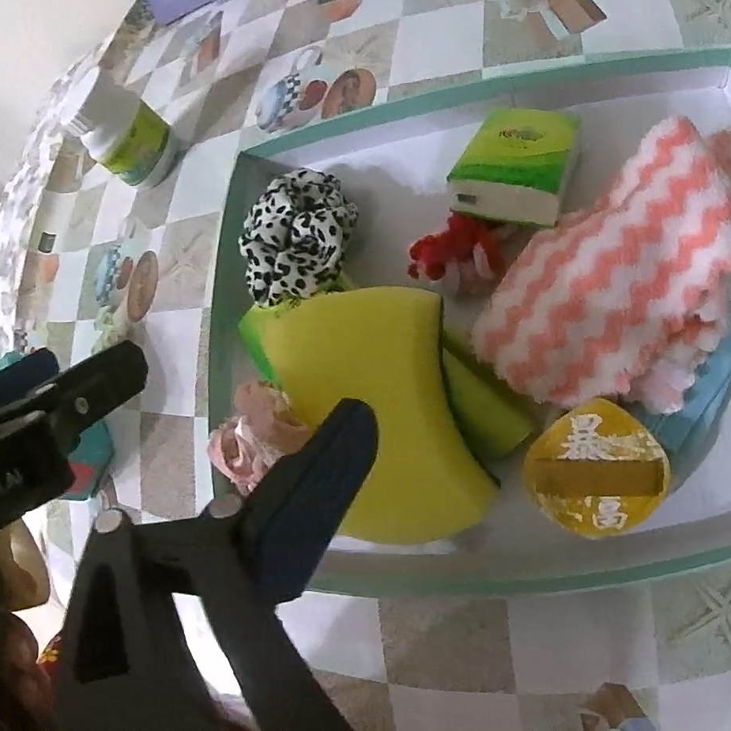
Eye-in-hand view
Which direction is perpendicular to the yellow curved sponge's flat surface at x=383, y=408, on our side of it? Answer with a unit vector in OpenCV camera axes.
x=-0.47, y=0.15, z=-0.87
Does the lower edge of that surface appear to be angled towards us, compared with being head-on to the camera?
No.
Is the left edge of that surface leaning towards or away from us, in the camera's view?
Away.
